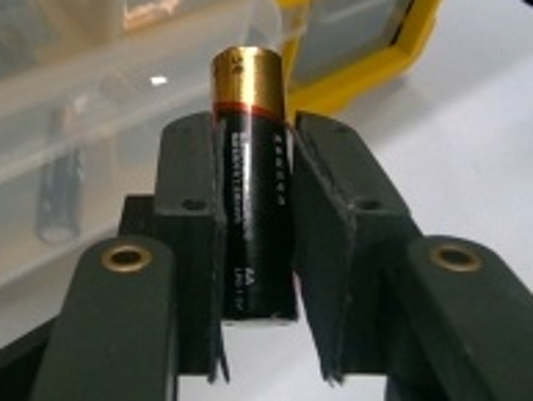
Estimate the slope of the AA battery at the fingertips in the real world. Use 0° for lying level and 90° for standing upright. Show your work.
Ends: upper column 246, row 47; lower column 265, row 320
Axis, lower to upper (right, down, forward): [-0.07, -0.93, 0.37]
Up: [0.20, -0.58, -0.79]
Result: 13 degrees
